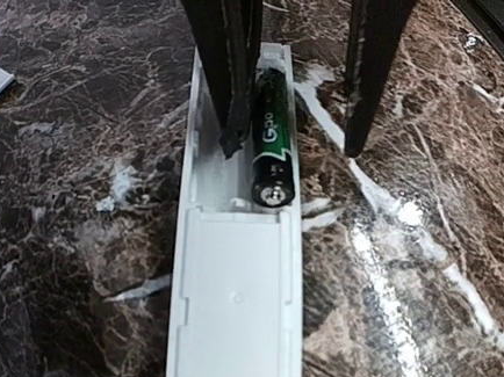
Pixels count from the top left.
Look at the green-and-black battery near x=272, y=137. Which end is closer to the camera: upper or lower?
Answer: lower
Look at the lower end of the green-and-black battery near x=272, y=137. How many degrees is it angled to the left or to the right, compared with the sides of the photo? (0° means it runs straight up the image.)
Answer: right by 1°
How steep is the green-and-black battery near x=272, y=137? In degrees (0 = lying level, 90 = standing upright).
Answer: 5°
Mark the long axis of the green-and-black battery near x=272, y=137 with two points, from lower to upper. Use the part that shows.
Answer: x=272, y=206 and x=270, y=68
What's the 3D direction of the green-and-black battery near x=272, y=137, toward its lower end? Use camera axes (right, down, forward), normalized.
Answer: x=-0.02, y=0.84, z=-0.55
